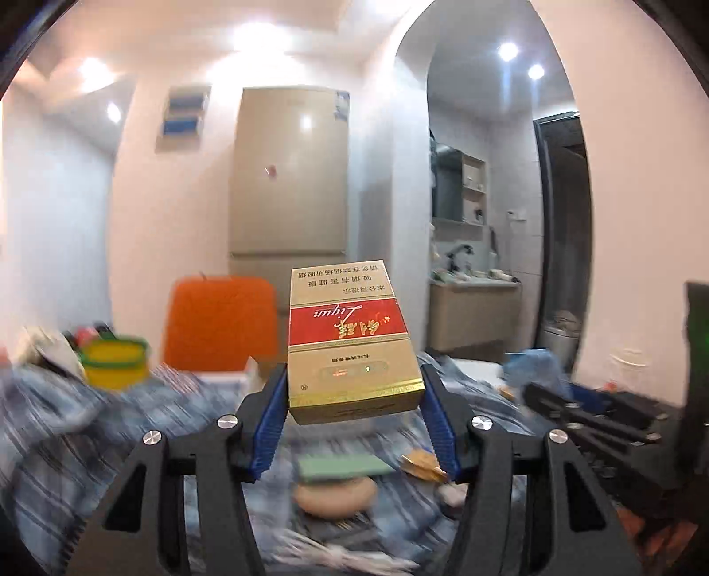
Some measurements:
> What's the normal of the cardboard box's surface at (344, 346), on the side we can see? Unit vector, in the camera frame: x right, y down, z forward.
(-0.06, -0.70, -0.71)
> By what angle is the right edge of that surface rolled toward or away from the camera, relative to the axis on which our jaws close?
Toward by 4 degrees
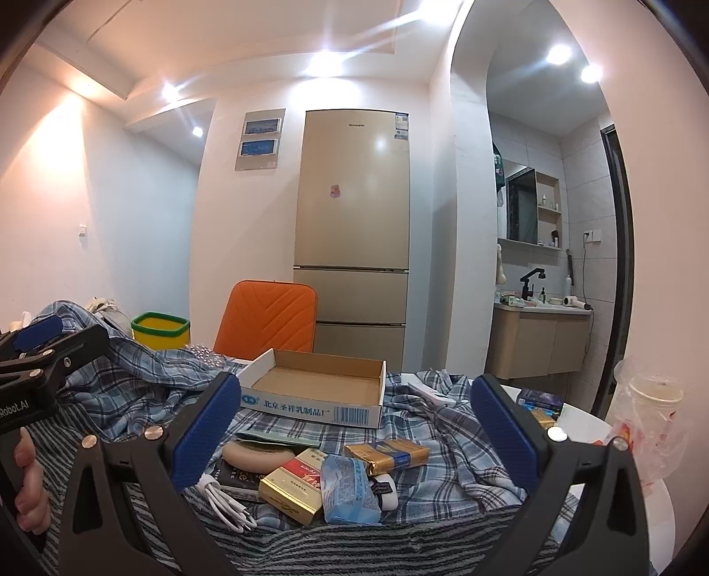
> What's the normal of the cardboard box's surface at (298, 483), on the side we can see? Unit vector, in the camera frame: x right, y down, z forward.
(0.26, -0.97, -0.01)
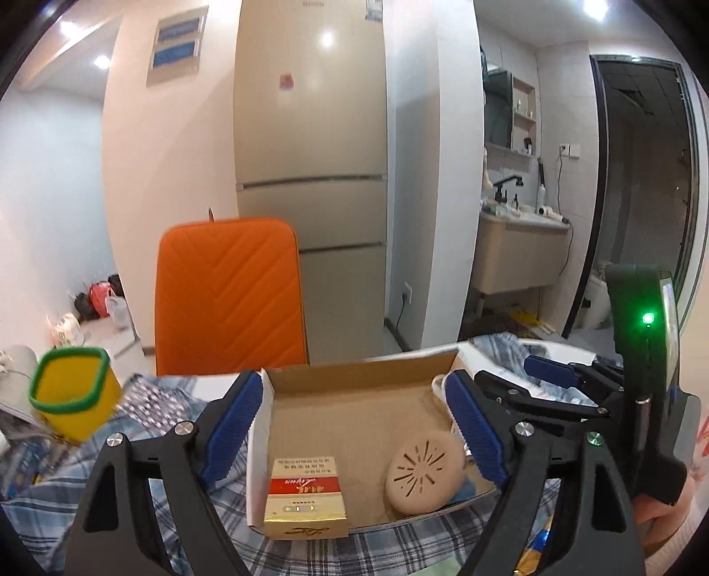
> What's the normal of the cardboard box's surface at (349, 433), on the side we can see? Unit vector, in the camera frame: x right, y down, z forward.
(0.02, -0.89, -0.46)
